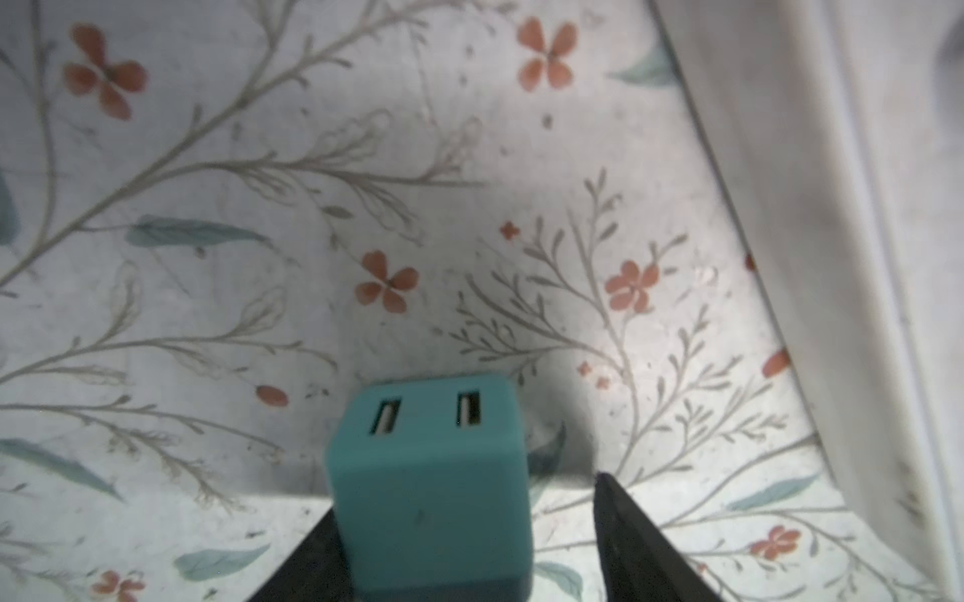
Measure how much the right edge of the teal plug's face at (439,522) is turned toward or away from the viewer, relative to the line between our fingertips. 0 deg
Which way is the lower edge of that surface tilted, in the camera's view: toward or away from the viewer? away from the viewer
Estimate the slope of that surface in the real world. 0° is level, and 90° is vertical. 7 deg
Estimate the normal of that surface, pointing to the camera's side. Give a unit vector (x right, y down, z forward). [0.01, 0.23, -0.97]
